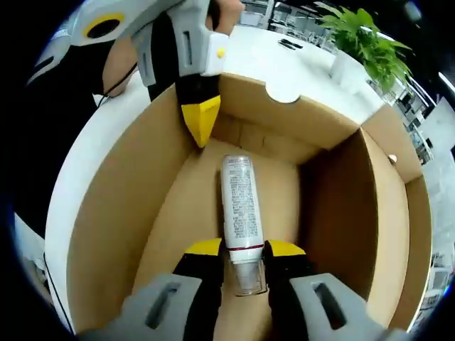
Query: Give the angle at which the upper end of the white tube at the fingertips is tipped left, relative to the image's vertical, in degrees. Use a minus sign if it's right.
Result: 6
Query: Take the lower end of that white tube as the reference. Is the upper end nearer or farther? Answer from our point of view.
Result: farther
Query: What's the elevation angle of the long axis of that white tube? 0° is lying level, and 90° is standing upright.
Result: 1°
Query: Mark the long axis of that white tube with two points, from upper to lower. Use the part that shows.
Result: x=236, y=154 and x=250, y=294
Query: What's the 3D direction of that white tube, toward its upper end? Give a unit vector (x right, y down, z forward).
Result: (-0.05, -0.87, 0.49)
